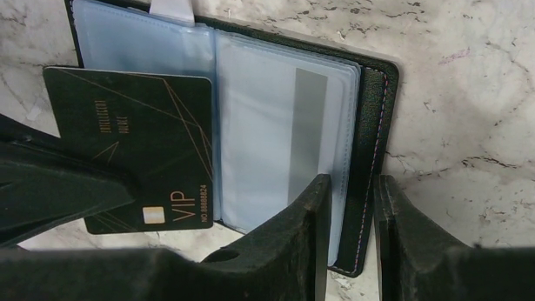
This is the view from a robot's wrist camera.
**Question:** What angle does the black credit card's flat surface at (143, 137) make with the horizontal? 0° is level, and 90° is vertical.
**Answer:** 35°

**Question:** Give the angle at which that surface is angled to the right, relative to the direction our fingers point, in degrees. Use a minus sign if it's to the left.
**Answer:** 14

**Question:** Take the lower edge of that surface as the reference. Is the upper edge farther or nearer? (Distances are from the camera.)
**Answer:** nearer

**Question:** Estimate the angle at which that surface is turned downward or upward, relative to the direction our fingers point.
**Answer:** 19° up

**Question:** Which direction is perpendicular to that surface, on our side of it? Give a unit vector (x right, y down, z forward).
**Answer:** [0.02, 0.53, -0.85]

